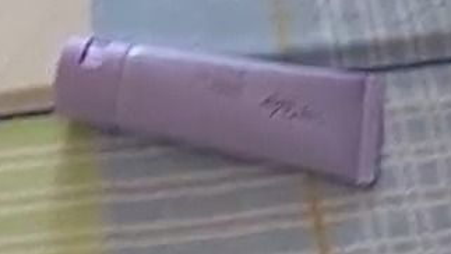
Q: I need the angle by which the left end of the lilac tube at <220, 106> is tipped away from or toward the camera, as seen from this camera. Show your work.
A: Ends: left <54, 75>; right <386, 137>
Axis, right to left (right, down, forward): (-0.98, -0.18, -0.03)
Result: 1 degree toward the camera.
